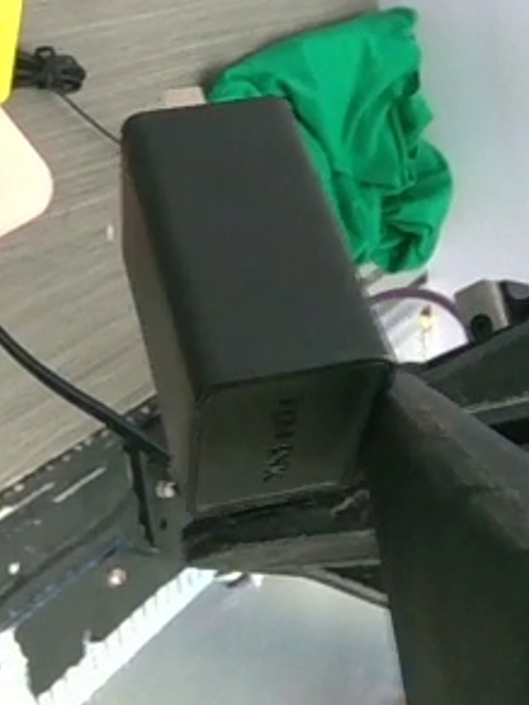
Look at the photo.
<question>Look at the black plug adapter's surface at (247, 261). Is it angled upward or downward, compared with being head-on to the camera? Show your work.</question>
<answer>Normal (right, down, forward): (0.08, -0.51, -0.86)
Result: Up</answer>
